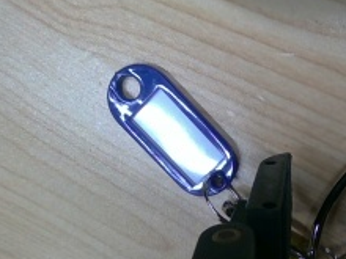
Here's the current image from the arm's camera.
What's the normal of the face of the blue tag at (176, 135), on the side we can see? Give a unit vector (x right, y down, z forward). [-0.38, 0.13, -0.92]
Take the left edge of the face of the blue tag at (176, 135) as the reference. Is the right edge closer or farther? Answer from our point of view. closer
